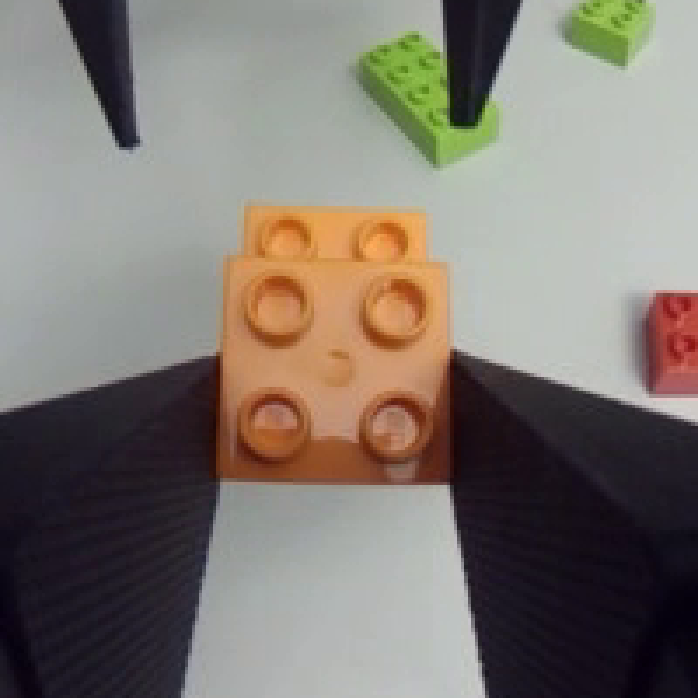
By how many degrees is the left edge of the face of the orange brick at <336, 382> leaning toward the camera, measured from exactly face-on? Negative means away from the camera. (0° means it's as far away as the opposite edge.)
1

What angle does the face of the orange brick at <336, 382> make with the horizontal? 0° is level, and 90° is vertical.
26 degrees

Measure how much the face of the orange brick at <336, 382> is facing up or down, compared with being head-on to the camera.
Up by 3 degrees

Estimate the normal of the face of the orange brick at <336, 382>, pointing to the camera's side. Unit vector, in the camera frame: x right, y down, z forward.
x=0.04, y=-0.09, z=-1.00

